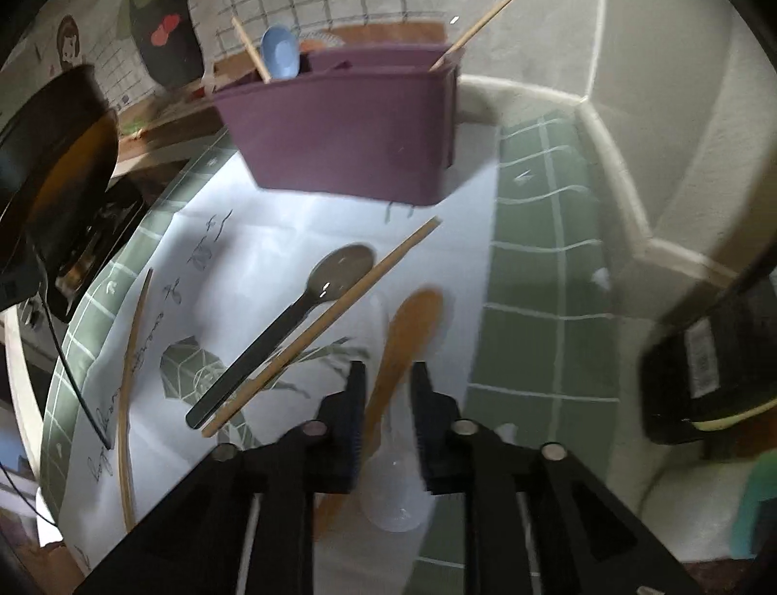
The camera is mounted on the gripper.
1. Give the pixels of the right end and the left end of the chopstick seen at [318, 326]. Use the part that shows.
[438, 218] and [203, 435]
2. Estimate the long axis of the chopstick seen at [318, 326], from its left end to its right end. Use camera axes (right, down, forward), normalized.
[0.69, -0.66, 0.29]
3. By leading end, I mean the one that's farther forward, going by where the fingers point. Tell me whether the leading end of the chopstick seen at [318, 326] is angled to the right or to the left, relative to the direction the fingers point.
To the right
